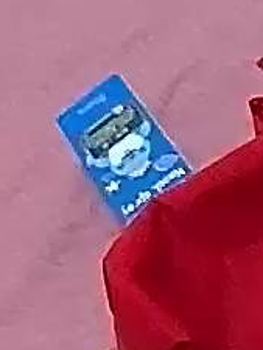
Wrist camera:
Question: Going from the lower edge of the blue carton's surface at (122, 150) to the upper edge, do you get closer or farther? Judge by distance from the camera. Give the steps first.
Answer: Normal (right, down, forward): (-0.47, -0.61, -0.64)
Result: Farther.

